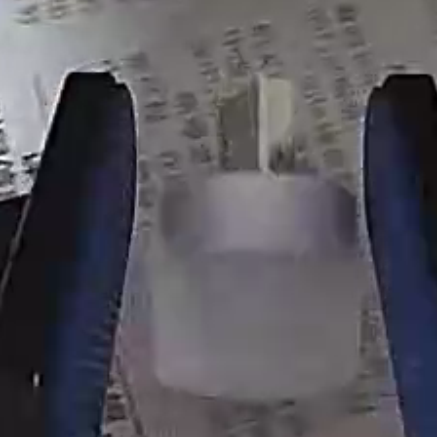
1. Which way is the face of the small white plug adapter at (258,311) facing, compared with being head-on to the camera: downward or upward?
Down
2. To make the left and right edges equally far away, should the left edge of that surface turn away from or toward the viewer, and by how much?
Turn it away from the viewer by 4°
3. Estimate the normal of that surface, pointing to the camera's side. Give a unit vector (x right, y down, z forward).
(0.04, 0.35, -0.93)
